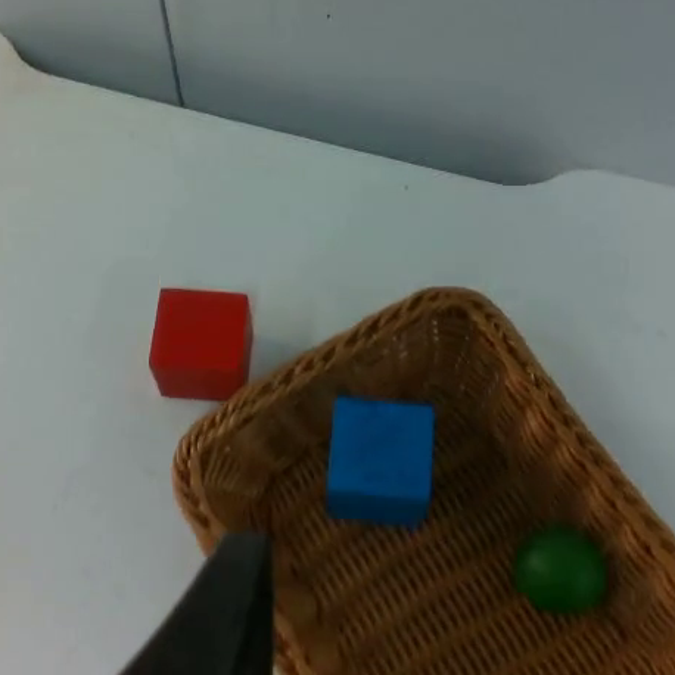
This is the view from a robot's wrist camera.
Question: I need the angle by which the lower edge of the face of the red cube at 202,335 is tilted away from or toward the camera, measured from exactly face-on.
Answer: 25 degrees toward

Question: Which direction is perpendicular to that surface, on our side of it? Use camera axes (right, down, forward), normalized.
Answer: (0.02, -0.42, -0.91)

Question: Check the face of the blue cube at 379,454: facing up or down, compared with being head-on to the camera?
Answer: up

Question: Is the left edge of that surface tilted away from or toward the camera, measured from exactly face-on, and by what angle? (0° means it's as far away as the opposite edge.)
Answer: 3 degrees toward

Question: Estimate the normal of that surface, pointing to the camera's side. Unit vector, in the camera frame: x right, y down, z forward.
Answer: (0.00, -0.43, -0.90)

